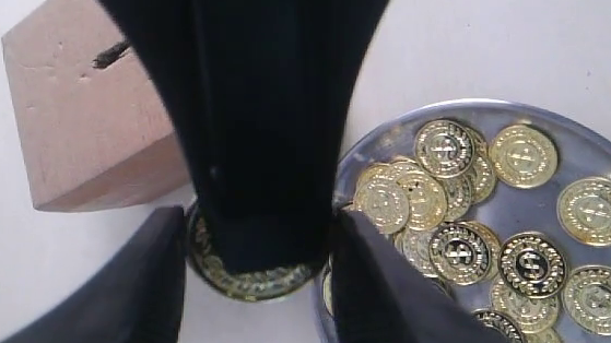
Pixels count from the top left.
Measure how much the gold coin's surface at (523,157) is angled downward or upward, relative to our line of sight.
Down by 5°
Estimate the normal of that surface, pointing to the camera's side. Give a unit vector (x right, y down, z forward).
(-0.45, 0.11, -0.89)
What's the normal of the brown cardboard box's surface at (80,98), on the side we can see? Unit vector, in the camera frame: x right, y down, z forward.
(-0.44, -0.03, -0.90)
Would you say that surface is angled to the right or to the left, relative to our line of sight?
Left
